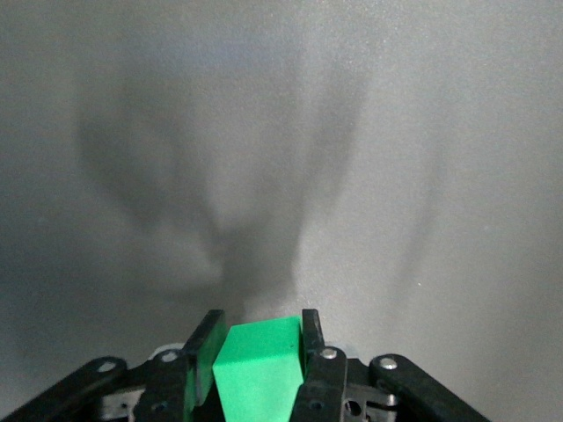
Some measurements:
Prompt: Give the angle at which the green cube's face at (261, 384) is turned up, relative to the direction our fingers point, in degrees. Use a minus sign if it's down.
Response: -4

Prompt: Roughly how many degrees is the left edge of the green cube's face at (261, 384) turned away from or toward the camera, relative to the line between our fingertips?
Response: Away by 2 degrees

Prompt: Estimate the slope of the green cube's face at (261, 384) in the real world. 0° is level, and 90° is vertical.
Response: 8 degrees

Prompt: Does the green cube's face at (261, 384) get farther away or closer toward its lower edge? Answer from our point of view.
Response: Farther away

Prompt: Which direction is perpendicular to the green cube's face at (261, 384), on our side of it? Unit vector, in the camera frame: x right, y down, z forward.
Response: (-0.05, 0.14, -0.99)

